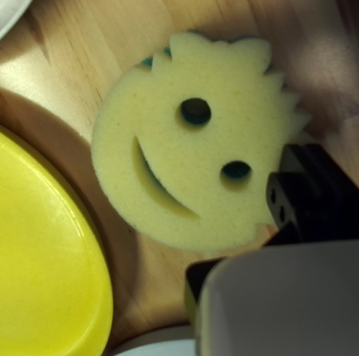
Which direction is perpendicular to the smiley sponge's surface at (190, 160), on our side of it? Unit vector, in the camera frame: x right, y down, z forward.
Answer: [-0.10, 0.36, -0.93]
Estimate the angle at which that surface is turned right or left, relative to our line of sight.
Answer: 4 degrees left
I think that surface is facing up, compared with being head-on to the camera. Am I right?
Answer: no
